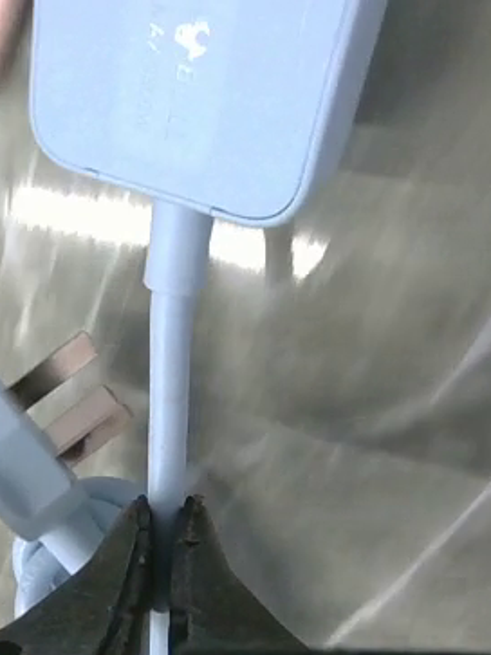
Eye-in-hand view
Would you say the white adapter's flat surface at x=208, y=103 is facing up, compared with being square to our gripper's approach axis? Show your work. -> Normal (right, down, forward): (-0.32, 0.34, -0.88)
Fingers: (-0.04, -0.67, 0.74)
Result: yep
